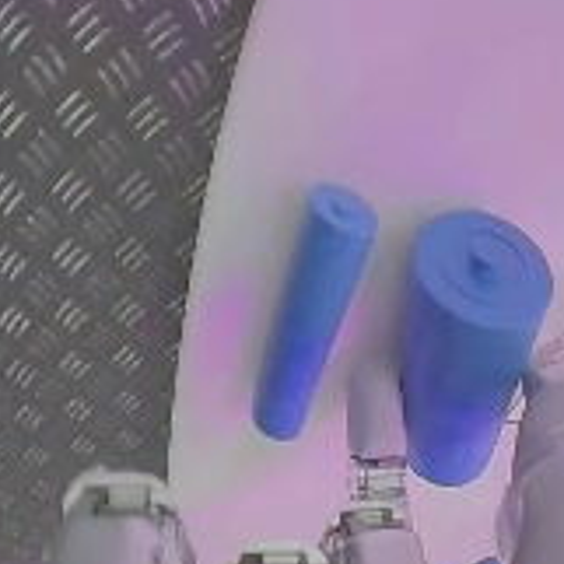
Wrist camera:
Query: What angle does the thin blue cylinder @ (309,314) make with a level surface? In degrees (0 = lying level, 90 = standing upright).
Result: 0 degrees.
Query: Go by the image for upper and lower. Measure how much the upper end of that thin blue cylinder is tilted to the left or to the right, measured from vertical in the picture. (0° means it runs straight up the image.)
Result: 18 degrees to the right.
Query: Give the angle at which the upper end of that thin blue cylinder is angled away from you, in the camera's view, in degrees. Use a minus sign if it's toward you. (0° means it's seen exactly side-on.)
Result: -37
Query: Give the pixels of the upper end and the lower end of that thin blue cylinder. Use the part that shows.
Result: (351,192) and (273,438)
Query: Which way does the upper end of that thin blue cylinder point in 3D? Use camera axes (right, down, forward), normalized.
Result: x=0.27, y=-0.79, z=-0.55
